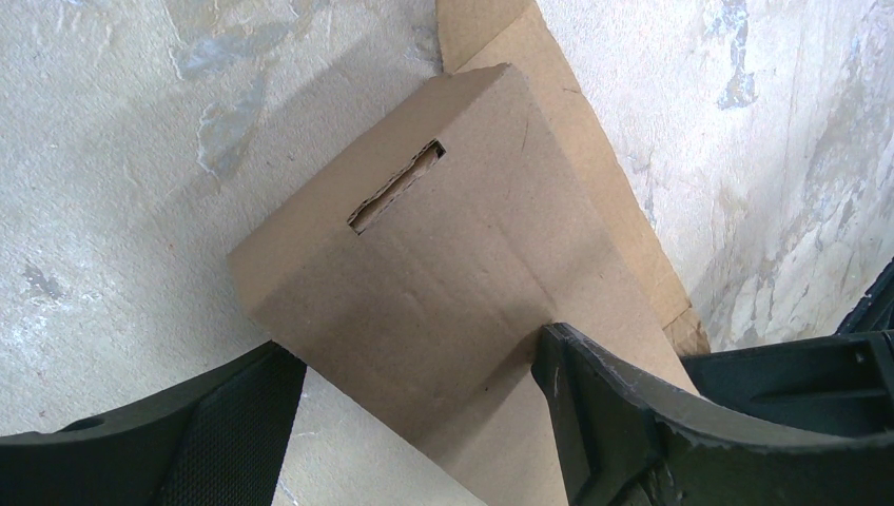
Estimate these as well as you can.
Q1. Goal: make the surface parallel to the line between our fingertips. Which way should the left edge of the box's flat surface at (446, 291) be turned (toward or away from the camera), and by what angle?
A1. Turn it 27 deg away from the camera.

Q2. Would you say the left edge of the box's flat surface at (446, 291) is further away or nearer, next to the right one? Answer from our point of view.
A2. Nearer.

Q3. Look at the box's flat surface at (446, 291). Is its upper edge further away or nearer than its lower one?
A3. Nearer.

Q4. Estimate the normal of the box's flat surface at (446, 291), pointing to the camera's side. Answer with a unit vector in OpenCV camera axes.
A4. (0.45, 0.24, -0.86)

